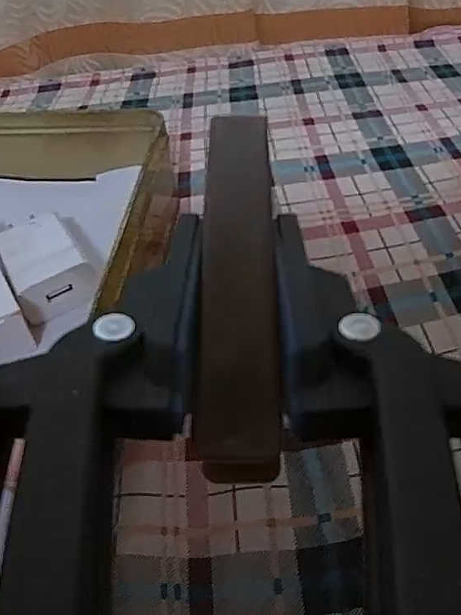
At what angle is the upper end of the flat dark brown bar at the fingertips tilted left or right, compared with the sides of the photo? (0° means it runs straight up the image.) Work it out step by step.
Ends: upper (241,116); lower (234,483)
Result: 1 deg right.
